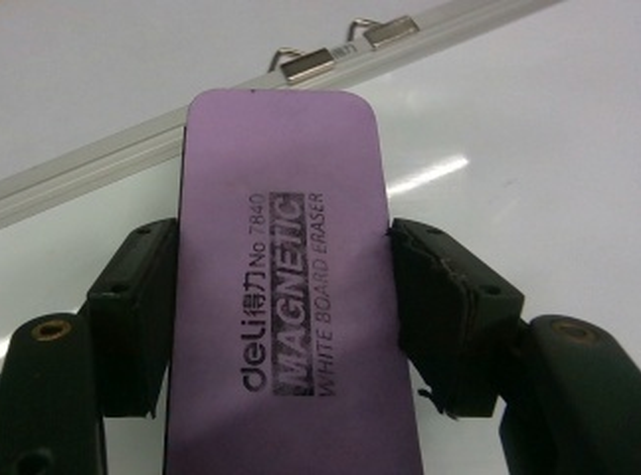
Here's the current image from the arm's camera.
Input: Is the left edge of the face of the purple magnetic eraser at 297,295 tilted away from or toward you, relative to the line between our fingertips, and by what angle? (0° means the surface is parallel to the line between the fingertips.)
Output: 2 degrees toward
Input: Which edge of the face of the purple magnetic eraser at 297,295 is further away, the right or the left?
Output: right
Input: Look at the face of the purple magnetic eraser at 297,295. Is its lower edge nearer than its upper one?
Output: yes
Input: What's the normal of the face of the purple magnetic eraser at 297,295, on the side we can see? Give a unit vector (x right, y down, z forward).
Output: [0.19, -0.40, -0.90]
